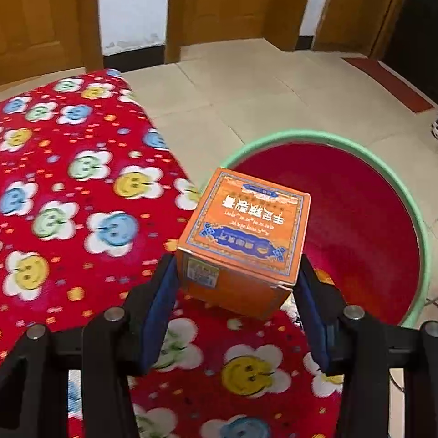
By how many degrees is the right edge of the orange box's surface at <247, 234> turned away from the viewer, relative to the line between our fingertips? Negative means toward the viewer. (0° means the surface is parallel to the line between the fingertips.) 6
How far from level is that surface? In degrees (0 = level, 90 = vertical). 1 deg
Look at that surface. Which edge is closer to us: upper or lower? the lower edge
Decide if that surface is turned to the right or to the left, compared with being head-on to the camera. to the right
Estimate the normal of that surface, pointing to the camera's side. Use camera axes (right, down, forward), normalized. (0.07, -0.56, -0.83)
